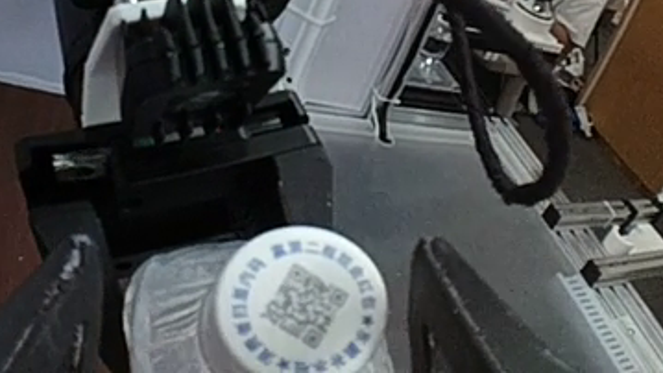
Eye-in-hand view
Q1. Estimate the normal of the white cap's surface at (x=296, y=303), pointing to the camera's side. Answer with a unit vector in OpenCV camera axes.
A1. (0.27, -0.32, -0.91)

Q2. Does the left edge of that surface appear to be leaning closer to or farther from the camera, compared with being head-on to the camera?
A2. Closer to the camera.

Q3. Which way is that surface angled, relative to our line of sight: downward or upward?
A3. Upward.

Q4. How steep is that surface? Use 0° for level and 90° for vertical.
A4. 30°.

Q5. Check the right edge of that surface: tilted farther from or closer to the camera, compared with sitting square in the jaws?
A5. Farther from the camera.

